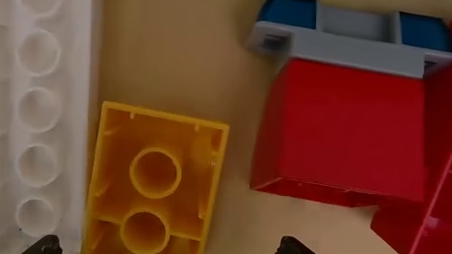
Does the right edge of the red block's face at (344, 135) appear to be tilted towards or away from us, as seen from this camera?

Away

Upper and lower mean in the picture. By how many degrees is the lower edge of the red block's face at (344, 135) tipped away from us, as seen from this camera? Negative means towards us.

-14

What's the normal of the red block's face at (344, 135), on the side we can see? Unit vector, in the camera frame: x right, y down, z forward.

[0.08, -0.25, -0.97]

